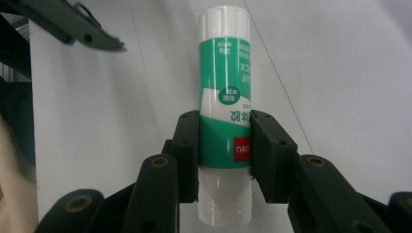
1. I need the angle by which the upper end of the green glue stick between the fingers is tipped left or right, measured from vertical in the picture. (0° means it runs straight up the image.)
1 deg right
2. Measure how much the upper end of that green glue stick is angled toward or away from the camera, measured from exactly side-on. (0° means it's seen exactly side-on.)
0 deg
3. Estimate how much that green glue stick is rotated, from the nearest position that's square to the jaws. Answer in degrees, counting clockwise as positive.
1
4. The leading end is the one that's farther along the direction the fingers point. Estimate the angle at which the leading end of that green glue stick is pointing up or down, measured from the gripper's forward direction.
73 deg up
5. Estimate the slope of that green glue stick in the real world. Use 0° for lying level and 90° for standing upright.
14 deg
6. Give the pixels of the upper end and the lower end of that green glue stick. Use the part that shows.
(227, 6) and (223, 227)
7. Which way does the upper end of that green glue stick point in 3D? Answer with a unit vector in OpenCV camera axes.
[0.01, -1.00, -0.01]
